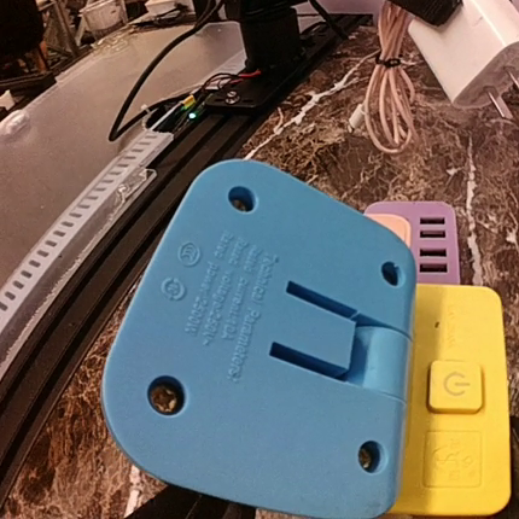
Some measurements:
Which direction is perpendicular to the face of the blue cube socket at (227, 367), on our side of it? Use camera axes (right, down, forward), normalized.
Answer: x=0.36, y=-0.47, z=-0.81
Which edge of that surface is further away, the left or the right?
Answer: Right
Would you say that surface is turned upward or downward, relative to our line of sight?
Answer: Up
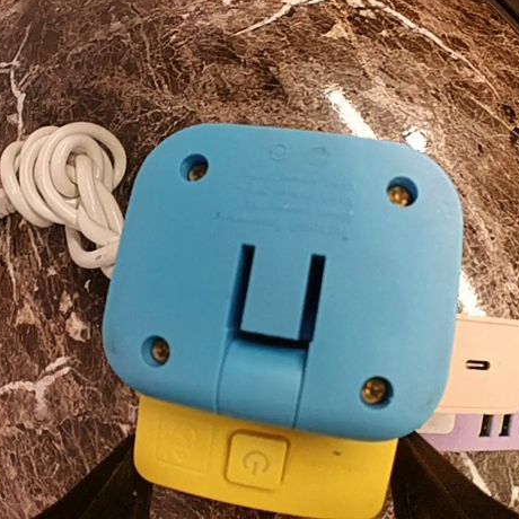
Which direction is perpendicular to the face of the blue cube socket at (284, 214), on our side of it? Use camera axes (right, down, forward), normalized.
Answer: x=-0.14, y=-0.21, z=-0.97
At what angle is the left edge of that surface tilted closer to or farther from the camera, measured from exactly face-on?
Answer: 5° farther
